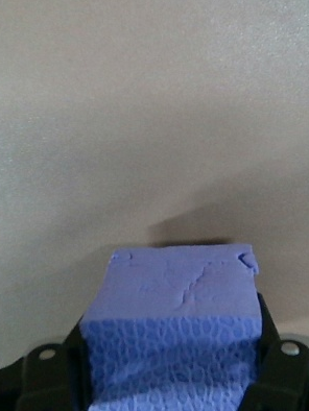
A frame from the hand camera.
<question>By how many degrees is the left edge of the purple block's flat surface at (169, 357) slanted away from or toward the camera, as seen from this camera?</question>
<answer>away by 3°</answer>
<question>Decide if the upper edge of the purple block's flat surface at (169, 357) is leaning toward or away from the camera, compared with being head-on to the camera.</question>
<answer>toward</answer>
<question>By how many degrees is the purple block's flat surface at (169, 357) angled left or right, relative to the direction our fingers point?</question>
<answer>right by 1°</answer>
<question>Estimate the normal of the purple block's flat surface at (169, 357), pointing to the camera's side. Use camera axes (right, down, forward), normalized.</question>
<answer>x=-0.09, y=0.16, z=-0.98</answer>
